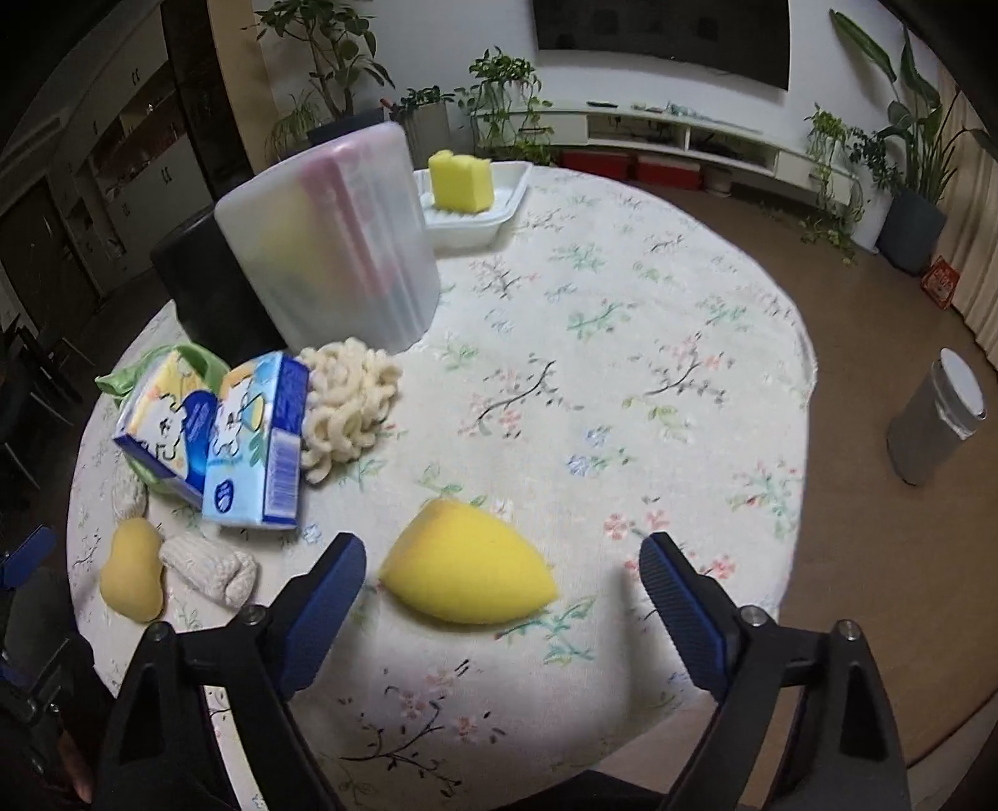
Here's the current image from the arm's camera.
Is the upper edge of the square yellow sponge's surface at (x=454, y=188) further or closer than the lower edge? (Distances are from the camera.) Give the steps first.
Normal (right, down, forward): (-0.61, 0.58, -0.54)
Result: closer

